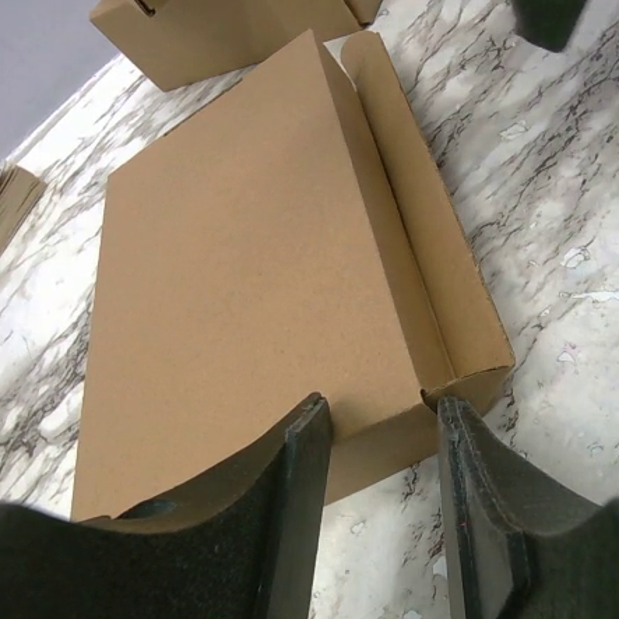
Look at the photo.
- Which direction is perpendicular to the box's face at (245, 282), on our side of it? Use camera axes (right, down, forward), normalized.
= x=-0.58, y=-0.45, z=-0.68
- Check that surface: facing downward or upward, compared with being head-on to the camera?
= up
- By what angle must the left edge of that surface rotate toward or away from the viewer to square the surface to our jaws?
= turn it 26 degrees toward the viewer
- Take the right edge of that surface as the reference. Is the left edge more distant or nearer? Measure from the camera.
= more distant
